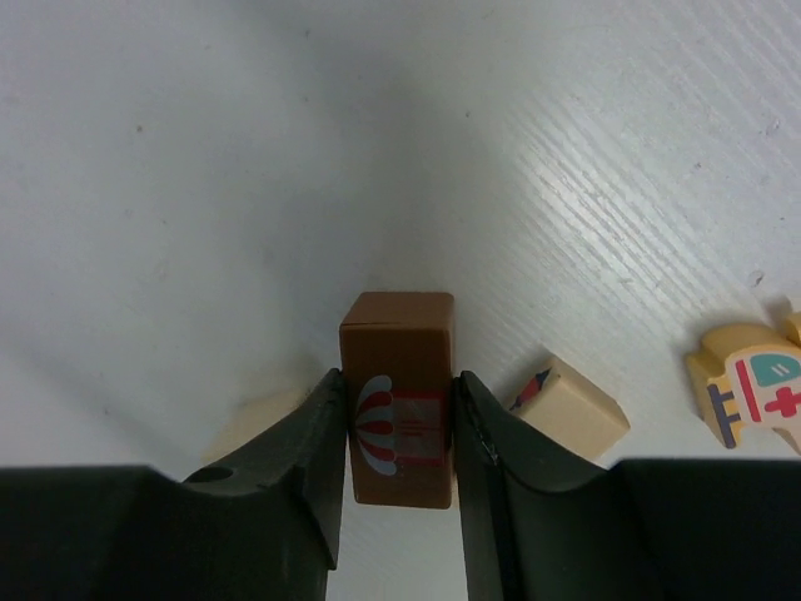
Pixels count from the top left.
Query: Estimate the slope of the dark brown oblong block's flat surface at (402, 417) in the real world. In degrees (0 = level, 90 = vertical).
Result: 4°
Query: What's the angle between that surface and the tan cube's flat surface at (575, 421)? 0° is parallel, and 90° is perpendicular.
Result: 4°
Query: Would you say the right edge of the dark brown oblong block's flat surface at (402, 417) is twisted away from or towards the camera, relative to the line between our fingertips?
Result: Towards the camera
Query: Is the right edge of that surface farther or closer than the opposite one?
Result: Closer
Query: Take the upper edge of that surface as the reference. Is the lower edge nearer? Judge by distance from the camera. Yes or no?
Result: No
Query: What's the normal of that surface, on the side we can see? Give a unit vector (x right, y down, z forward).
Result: [-0.18, 0.28, -0.94]
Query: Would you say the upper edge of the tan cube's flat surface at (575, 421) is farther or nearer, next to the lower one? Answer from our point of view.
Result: Nearer
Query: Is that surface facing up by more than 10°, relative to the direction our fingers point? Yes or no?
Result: Yes
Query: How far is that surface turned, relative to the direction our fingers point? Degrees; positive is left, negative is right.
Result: 7
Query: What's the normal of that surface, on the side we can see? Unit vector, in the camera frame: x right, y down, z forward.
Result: [-0.12, 0.32, -0.94]
